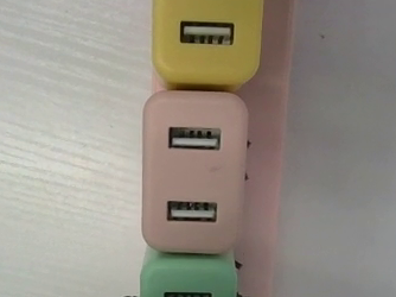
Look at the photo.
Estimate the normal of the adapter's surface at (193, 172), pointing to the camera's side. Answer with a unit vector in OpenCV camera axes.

(0.00, 0.06, -1.00)

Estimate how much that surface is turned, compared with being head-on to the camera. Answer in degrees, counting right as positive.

0

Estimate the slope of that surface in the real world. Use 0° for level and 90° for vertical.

1 degree

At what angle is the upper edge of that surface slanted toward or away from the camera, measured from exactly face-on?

6 degrees toward

